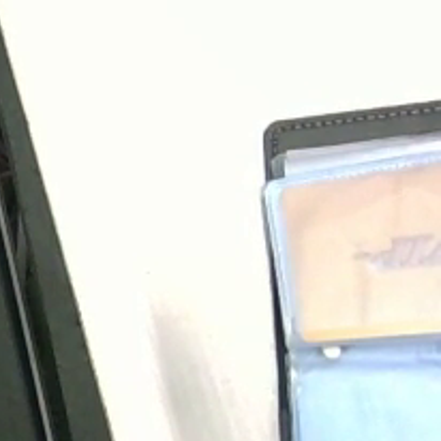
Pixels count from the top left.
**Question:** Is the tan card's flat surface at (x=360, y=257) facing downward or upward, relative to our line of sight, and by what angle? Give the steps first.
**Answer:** Normal (right, down, forward): (-0.08, -0.25, -0.97)
Result: 12° up

